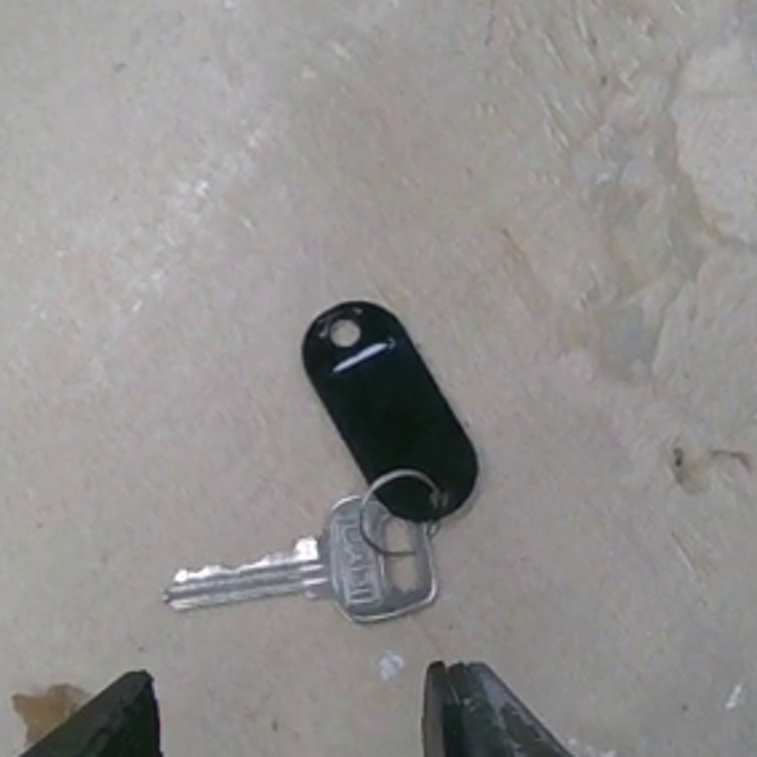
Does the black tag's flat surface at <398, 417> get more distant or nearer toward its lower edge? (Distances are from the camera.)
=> nearer
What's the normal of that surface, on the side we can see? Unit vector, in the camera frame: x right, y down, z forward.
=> (-0.04, -0.27, -0.96)
